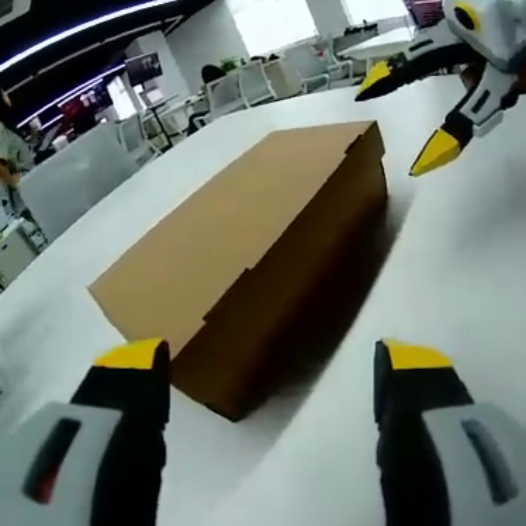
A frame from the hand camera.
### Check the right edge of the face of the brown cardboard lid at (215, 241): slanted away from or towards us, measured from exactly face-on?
towards us

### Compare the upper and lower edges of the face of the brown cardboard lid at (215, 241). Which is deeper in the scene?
the upper edge

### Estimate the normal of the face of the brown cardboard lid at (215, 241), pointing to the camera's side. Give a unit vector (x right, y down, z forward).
(-0.37, -0.70, -0.61)

